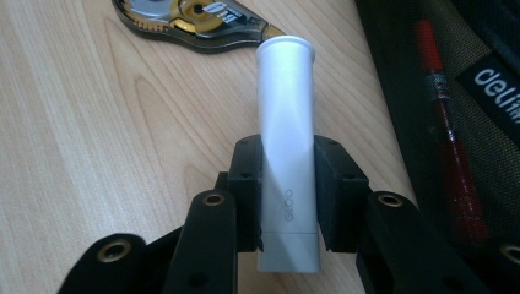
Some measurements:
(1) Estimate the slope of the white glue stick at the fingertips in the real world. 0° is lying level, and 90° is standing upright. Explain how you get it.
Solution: Ends: lower (293, 272); upper (289, 36)
Axis, upper to lower (right, down, forward): (-0.01, 0.98, -0.20)
Up: (0.06, -0.41, -0.91)
Result: 12 degrees
